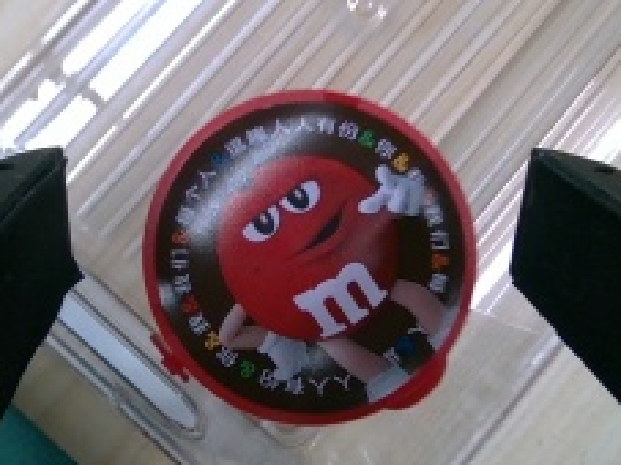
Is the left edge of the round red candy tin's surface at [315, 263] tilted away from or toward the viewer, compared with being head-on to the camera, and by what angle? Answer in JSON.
{"direction": "toward", "degrees": 6}
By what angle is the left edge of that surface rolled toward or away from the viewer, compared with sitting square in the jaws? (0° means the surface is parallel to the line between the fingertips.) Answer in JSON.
{"direction": "none", "degrees": 0}
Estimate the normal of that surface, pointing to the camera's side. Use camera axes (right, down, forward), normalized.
x=0.09, y=-0.02, z=-1.00
